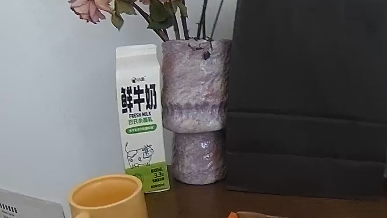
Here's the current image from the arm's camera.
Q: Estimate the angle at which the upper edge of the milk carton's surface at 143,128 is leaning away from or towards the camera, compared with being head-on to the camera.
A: Towards the camera by 11°.
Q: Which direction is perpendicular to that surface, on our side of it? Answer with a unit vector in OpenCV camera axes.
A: [0.25, 0.13, -0.96]
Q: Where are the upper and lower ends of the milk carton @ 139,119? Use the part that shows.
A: 136,44 and 150,193
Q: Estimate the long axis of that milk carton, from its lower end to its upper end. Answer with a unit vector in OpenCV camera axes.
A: [-0.07, -0.99, -0.14]
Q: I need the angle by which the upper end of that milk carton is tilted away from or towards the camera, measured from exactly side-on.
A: Towards the camera by 9°.
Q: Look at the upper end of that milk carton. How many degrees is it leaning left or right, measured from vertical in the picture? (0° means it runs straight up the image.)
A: Left by 5°.
